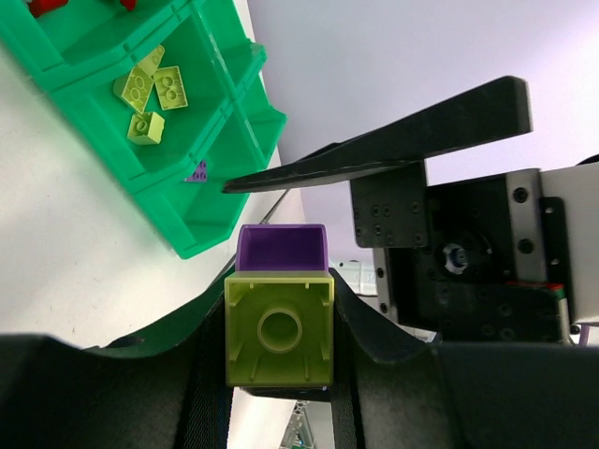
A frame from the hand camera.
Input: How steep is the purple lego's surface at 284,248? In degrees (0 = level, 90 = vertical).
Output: 73 deg.
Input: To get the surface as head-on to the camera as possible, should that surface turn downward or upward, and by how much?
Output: Turn it downward by 18 deg.
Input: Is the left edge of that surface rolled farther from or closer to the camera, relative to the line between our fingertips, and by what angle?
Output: Farther from the camera by 2 deg.
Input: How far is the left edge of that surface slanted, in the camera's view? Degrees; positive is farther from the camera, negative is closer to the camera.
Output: 4
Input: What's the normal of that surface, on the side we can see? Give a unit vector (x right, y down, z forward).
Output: [-0.04, -0.37, -0.93]
